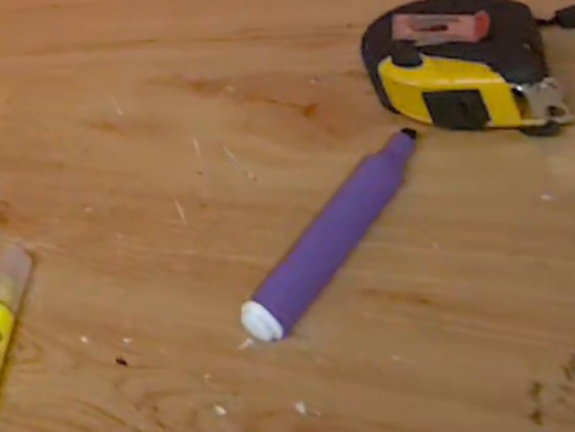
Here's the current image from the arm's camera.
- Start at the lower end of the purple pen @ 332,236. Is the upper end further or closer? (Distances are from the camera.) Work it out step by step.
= Ends: upper 414,132; lower 252,338
Axis, lower to upper (right, down, forward): [0.51, -0.65, 0.56]
Result: further
